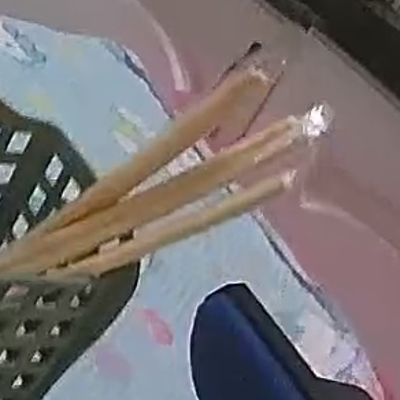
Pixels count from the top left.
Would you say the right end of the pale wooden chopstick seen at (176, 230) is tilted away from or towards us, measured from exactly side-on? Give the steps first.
Ends: right (298, 175); left (52, 282)
Axis, left to right (right, down, forward): (0.89, -0.39, -0.23)
Result: Towards.
